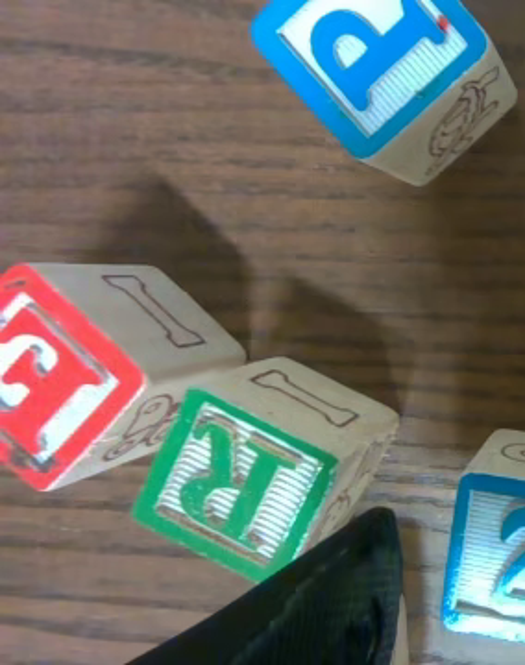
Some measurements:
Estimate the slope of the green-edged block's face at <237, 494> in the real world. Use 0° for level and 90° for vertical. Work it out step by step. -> Normal (right, down, forward): (-0.51, 0.09, -0.85)
Up: (-0.51, 0.09, -0.86)
Result: 0°
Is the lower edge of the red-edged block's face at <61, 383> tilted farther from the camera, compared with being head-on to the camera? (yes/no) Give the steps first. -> Normal (right, down, forward): (-0.51, 0.11, -0.85)
Result: Yes
